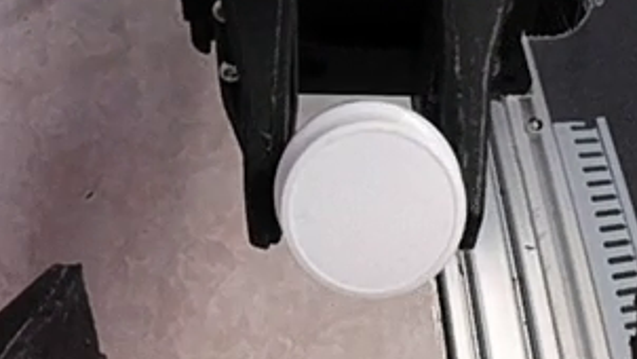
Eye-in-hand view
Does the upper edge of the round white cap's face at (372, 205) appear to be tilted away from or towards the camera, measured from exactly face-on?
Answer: Towards.
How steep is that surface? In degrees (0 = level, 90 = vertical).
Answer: 39°.
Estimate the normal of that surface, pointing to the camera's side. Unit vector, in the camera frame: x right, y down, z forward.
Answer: (-0.02, 0.18, -0.98)
